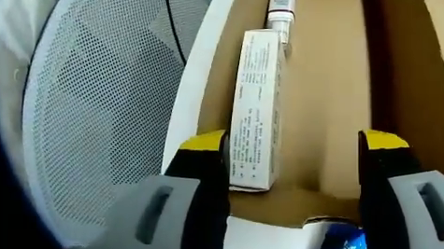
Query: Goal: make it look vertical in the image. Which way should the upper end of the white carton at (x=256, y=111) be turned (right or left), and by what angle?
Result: turn it left by 3°
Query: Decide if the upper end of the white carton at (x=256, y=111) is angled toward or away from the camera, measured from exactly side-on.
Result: away from the camera
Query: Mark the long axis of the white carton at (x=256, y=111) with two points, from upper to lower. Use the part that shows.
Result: (x=263, y=29) and (x=253, y=191)
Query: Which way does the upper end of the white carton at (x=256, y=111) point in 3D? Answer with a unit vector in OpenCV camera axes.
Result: [0.12, -0.99, 0.08]
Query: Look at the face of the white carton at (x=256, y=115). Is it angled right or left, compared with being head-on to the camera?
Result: left
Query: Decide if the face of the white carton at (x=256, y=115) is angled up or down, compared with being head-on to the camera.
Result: up
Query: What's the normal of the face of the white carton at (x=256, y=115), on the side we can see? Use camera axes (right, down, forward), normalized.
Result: [-0.33, -0.13, -0.93]
